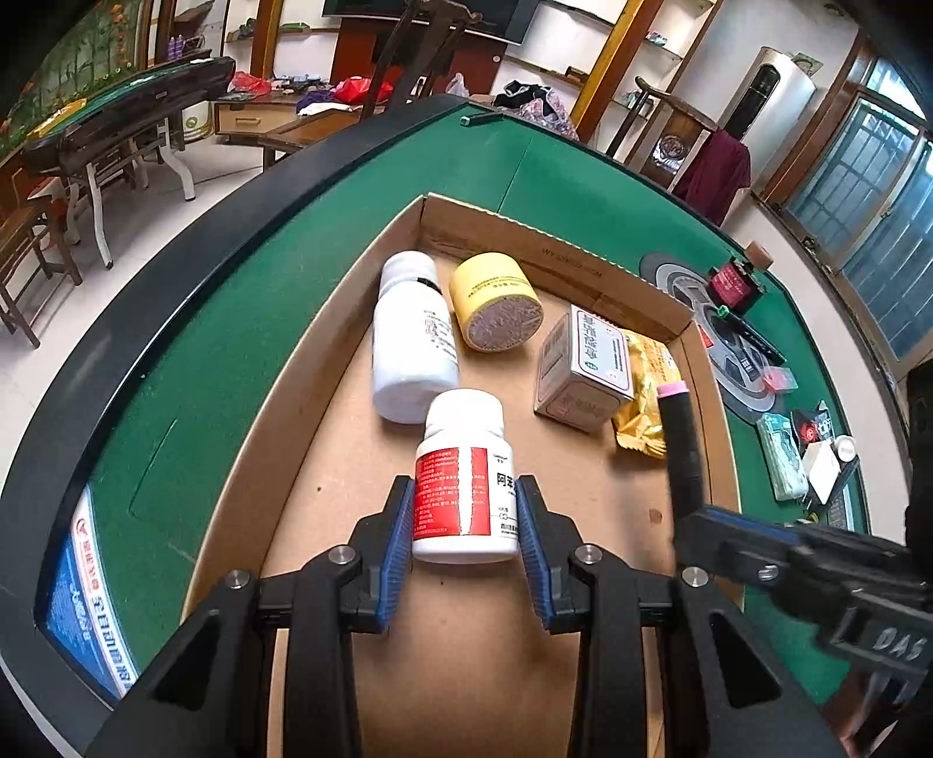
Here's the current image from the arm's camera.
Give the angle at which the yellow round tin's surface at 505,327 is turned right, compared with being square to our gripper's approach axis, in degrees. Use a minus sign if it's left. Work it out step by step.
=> Normal (right, down, forward): [0.25, 0.76, -0.60]
Fingers: [-0.01, -0.23, 0.97]
Result: 18
